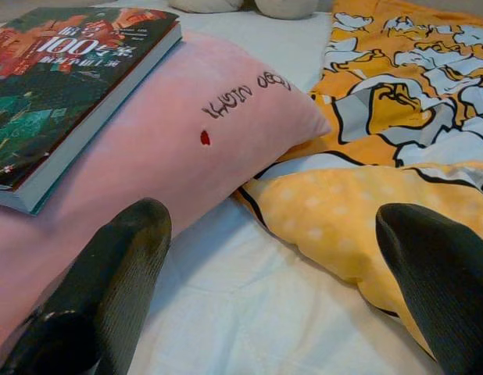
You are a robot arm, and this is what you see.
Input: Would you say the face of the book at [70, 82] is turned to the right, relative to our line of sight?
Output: no
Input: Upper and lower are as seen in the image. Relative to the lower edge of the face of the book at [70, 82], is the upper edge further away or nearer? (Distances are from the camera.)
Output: further away
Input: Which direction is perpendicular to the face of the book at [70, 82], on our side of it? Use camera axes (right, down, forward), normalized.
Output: (-0.07, -0.65, -0.75)
